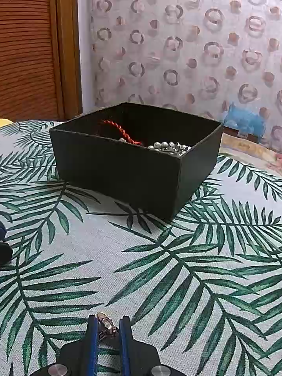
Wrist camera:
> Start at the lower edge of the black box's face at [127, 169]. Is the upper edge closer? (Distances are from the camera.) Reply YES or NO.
YES
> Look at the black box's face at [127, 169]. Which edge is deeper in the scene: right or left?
Left
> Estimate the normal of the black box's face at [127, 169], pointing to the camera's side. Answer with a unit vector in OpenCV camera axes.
x=-0.51, y=0.46, z=-0.73
